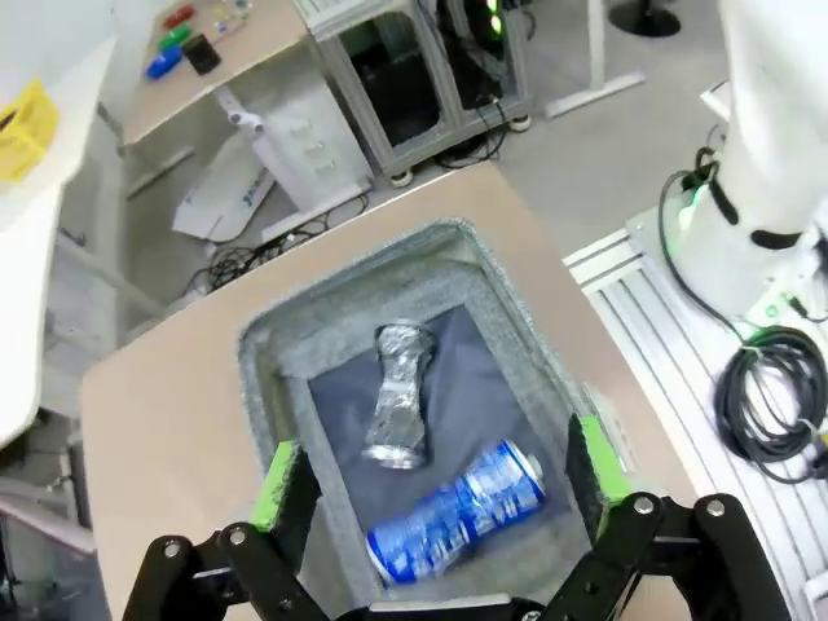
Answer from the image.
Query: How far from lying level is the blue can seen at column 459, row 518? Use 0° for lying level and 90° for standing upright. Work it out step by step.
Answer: Ends: right column 538, row 463; left column 377, row 569
Axis, left to right (right, down, forward): x=0.82, y=-0.56, z=0.08
Up: x=-0.26, y=-0.45, z=-0.86
Result: 1°
